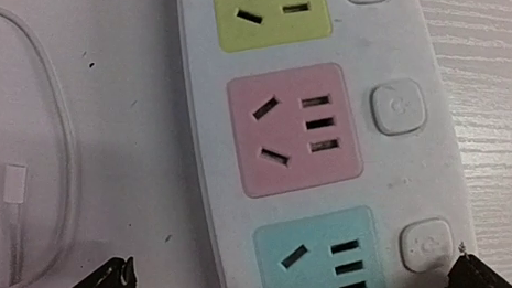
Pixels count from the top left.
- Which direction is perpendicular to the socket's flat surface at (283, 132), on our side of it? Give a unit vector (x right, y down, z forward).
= (-0.02, -0.08, -1.00)
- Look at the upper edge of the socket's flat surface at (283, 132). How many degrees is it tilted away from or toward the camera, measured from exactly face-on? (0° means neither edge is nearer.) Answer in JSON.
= {"direction": "away", "degrees": 6}
